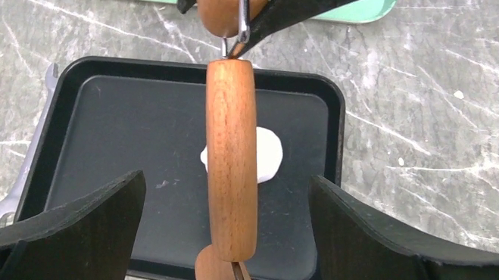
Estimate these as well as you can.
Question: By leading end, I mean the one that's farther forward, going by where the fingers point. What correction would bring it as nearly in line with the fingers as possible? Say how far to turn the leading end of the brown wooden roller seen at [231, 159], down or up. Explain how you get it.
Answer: Ends: upper [229, 59]; lower [234, 261]
Axis, lower to upper (right, down, forward): x=-0.02, y=-1.00, z=-0.09
Fingers: x=-0.01, y=-0.77, z=0.64
Result: turn it 45° down

